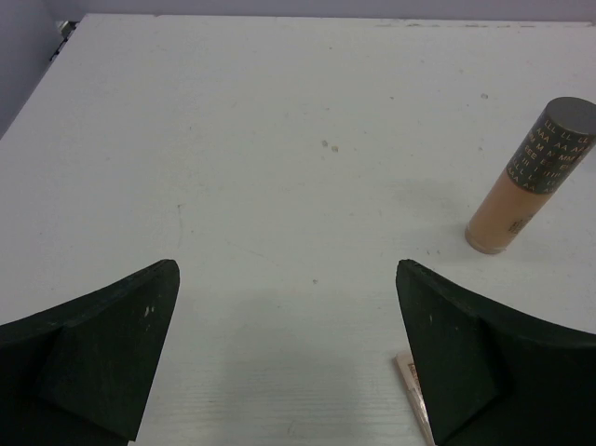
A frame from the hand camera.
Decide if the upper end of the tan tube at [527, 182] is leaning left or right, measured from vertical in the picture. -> right
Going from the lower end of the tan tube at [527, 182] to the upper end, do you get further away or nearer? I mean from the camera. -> nearer
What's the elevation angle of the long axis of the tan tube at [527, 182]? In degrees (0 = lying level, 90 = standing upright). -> 88 degrees
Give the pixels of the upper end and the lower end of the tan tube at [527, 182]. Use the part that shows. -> [586, 101] and [478, 250]
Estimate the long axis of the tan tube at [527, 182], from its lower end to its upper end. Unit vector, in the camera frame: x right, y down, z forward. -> [-0.03, -0.58, -0.81]
